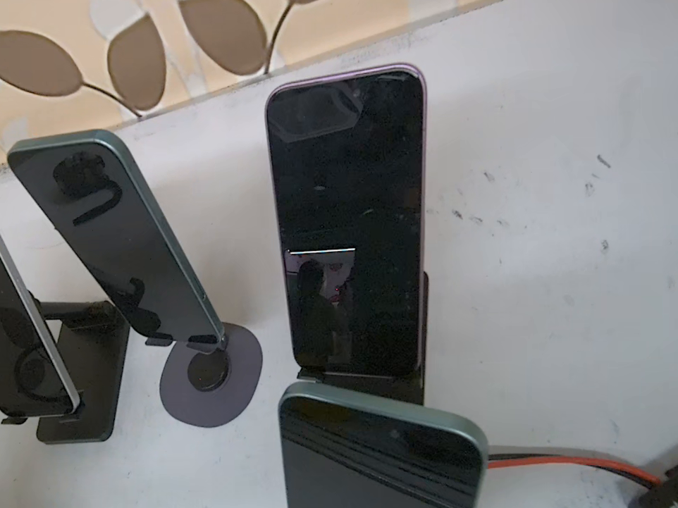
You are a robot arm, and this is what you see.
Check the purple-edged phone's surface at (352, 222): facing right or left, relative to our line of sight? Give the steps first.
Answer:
Normal (right, down, forward): (-0.18, 0.38, -0.91)
Result: left
